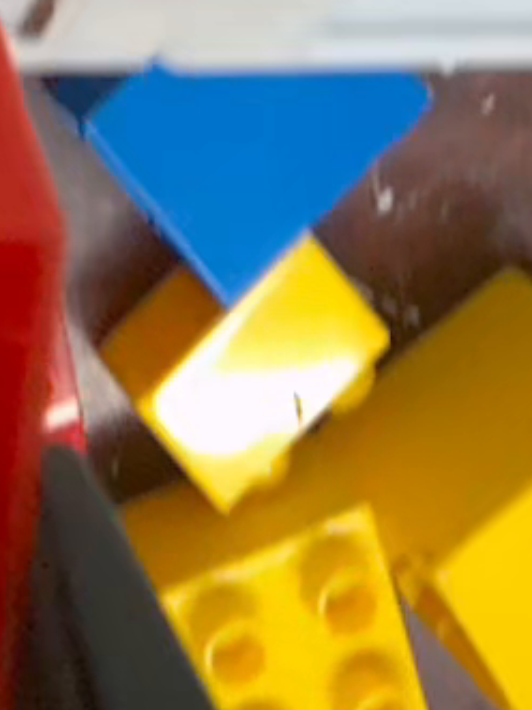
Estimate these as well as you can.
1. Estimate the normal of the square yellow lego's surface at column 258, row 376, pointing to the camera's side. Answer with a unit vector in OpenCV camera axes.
[0.43, 0.38, -0.82]
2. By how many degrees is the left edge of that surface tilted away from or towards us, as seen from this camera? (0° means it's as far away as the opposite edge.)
Towards us by 27°
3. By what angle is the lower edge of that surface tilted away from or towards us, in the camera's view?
Away from us by 26°
